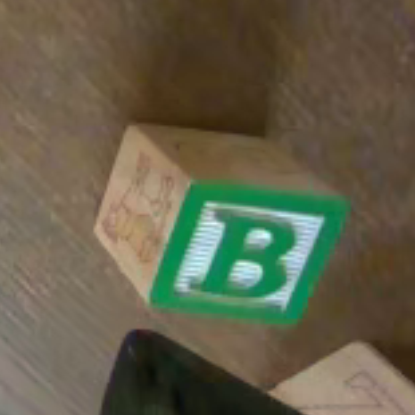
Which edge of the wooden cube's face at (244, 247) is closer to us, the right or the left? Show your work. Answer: Normal (right, down, forward): [0.39, 0.44, -0.81]
Result: Left
